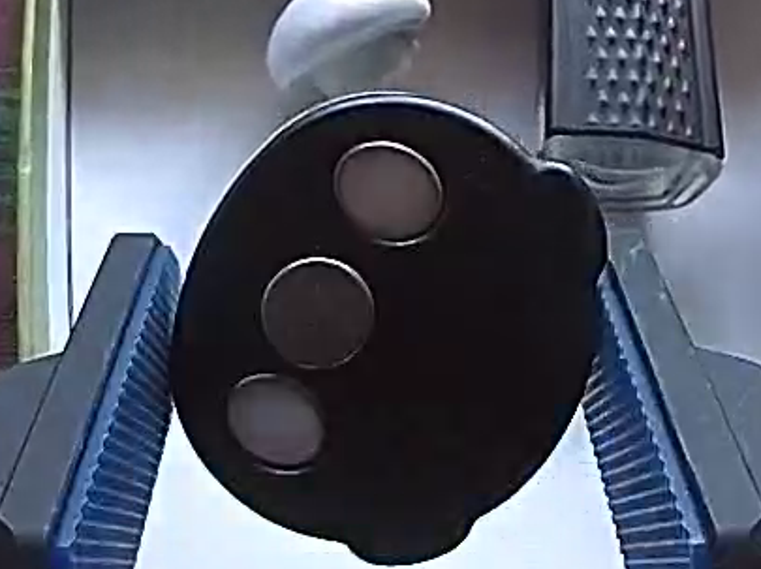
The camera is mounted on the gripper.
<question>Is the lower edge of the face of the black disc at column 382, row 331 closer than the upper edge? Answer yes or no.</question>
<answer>No.</answer>
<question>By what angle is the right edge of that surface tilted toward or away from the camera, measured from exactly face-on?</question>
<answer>Toward the camera by 4 deg.</answer>
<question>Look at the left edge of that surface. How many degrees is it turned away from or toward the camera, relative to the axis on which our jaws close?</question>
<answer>Away from the camera by 5 deg.</answer>
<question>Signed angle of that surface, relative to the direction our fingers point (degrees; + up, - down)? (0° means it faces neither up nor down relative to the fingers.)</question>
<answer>25</answer>
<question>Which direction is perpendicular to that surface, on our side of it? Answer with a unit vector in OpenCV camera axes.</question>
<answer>x=-0.07, y=0.11, z=-0.99</answer>
